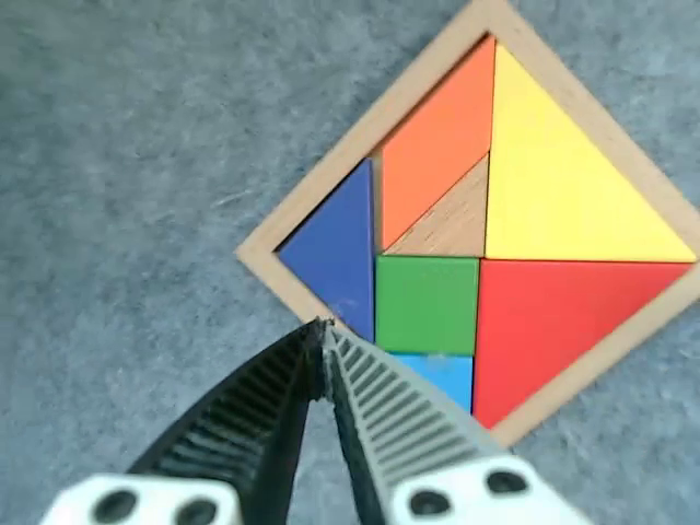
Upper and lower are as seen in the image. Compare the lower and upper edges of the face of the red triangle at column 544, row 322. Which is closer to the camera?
upper
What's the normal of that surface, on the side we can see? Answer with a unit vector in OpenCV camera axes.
(-0.11, 0.21, -0.97)
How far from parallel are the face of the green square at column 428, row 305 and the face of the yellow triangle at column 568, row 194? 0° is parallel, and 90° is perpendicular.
1 deg
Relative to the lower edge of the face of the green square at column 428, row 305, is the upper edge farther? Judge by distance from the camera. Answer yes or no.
no
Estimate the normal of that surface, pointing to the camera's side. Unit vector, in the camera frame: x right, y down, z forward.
(-0.12, 0.20, -0.97)
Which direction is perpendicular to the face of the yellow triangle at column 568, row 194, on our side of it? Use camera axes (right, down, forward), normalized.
(-0.12, 0.19, -0.97)
